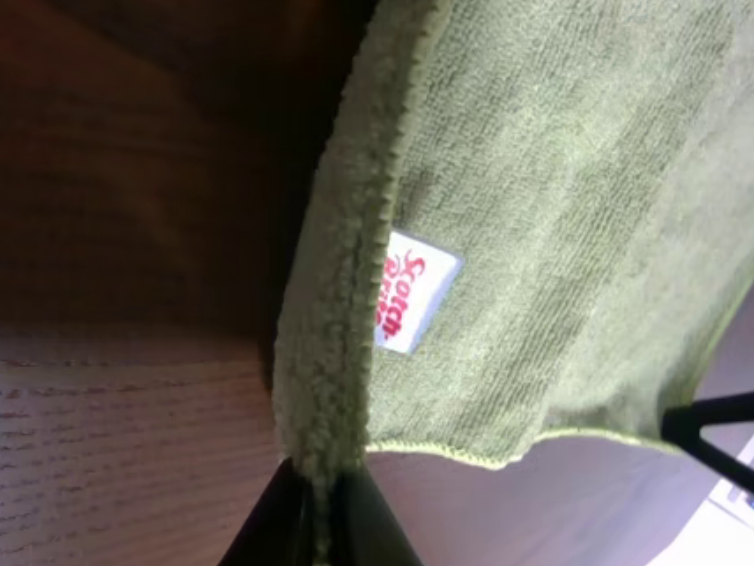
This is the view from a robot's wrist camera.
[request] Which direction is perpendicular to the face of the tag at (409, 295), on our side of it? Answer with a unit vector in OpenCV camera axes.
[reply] [0.65, 0.42, -0.63]
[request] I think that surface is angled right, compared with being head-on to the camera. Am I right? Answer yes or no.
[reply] Yes.
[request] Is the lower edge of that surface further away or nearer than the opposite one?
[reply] Further away.
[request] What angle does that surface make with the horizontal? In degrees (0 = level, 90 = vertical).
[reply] 4°.
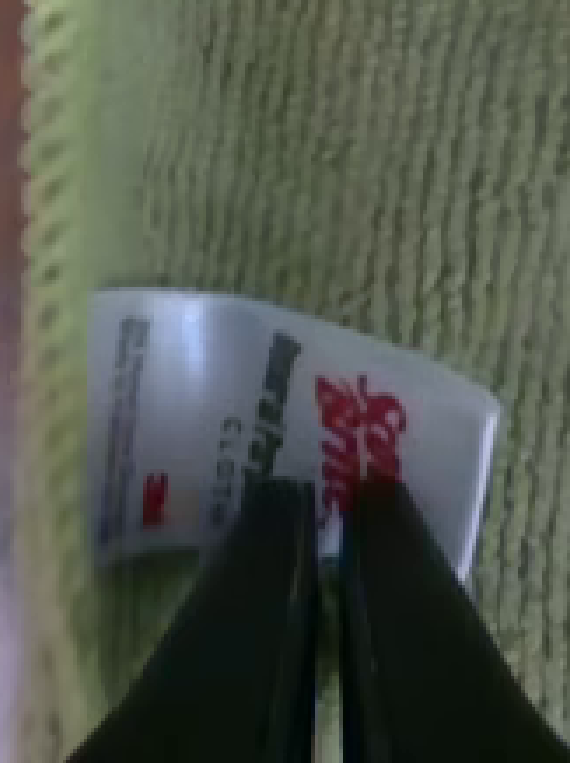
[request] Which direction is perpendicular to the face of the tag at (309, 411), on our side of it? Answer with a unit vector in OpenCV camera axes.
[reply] [0.07, 0.31, -0.95]
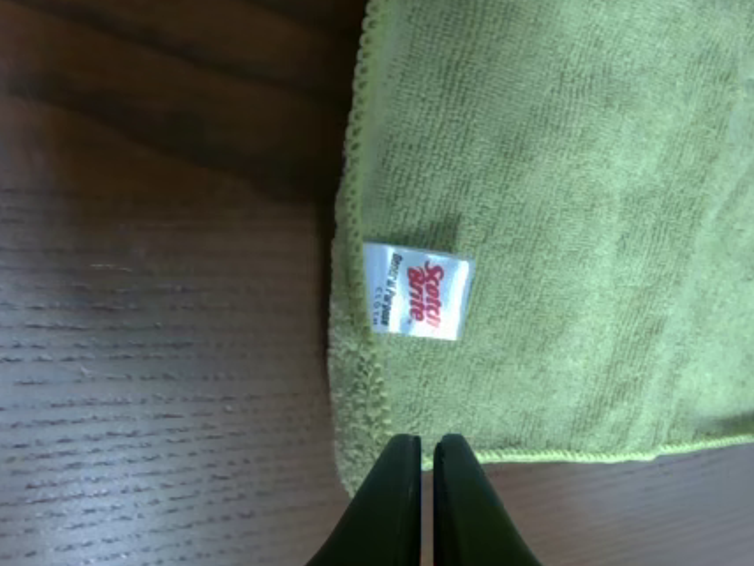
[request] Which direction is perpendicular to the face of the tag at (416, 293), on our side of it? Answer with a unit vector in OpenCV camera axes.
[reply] [0.39, 0.28, -0.88]
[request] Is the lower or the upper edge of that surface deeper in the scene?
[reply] Lower.
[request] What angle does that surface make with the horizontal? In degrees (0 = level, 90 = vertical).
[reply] 2°.
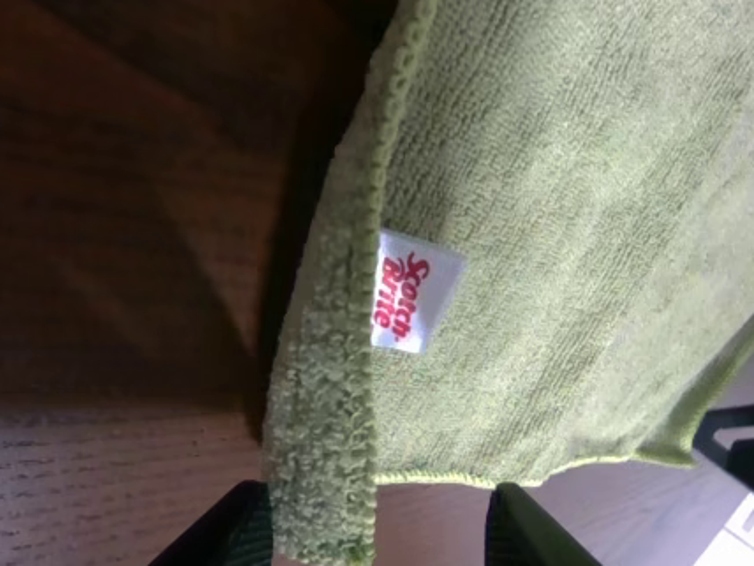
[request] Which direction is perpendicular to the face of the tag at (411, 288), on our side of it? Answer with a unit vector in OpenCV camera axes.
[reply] [0.70, 0.41, -0.59]
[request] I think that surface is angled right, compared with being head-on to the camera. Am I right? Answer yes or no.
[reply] Yes.
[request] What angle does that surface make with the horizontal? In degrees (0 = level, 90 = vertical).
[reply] 8°.
